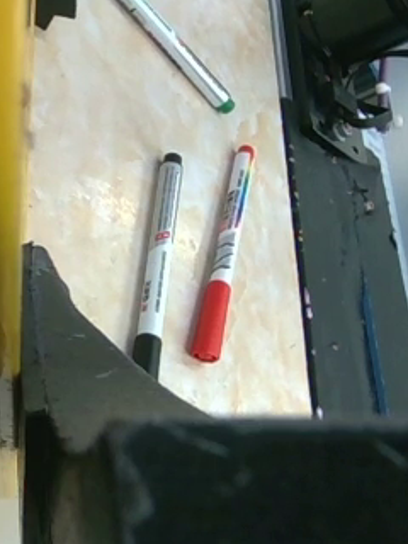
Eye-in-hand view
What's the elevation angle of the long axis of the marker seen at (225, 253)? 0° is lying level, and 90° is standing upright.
0°
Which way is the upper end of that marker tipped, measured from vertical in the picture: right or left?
right
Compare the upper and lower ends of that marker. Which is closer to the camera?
lower
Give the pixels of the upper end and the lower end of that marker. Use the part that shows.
(246, 146) and (204, 361)
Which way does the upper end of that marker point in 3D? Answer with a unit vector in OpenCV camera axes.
[0.17, -0.76, 0.63]
